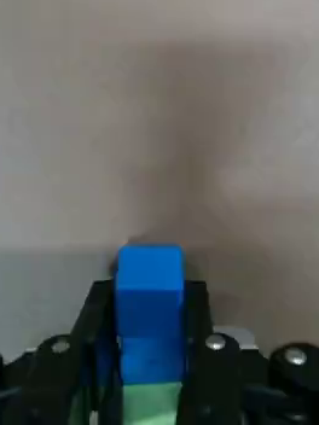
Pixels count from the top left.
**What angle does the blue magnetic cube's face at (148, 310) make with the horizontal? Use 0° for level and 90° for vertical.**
10°.

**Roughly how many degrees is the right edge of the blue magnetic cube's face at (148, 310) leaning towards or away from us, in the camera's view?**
Towards by 4°.

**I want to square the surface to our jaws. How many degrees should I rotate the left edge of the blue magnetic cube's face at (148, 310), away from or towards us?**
0°.

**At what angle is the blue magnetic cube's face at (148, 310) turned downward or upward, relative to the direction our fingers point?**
Down by 4°.

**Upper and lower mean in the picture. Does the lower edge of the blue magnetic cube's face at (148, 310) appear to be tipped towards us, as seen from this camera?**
Nope.

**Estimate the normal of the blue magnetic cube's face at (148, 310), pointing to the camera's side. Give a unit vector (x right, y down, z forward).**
(-0.04, 0.34, -0.94)

